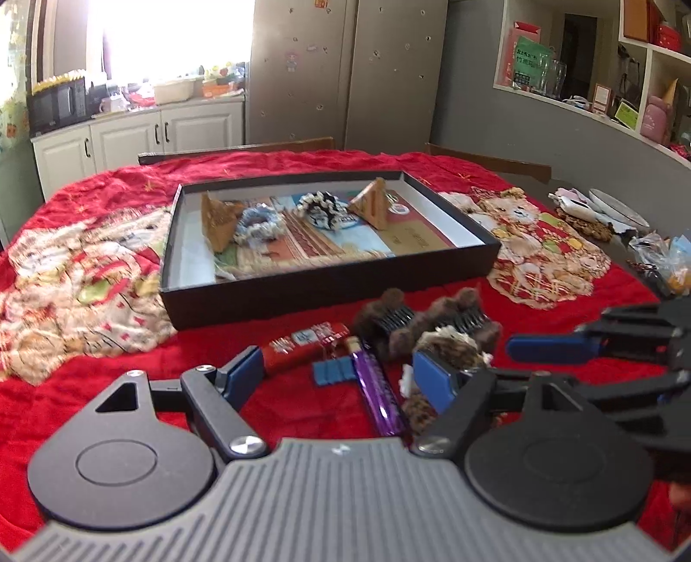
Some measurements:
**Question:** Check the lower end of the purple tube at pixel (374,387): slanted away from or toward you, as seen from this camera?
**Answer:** Toward.

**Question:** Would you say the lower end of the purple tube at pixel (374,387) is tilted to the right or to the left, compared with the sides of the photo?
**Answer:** Right.

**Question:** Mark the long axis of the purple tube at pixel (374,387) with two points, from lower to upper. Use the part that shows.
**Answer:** (395,437) and (352,336)

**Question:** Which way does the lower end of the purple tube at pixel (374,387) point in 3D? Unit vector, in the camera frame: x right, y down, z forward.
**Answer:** (0.29, 0.62, -0.73)

